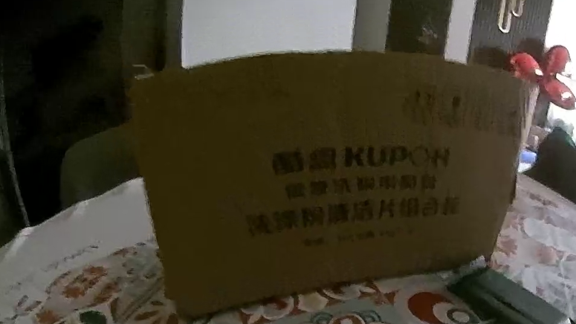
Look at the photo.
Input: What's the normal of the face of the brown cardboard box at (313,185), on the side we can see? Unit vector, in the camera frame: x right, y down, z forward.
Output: x=0.18, y=0.26, z=-0.95
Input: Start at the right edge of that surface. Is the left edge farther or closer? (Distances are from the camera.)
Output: Closer
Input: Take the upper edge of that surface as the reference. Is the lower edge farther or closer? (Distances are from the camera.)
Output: Farther
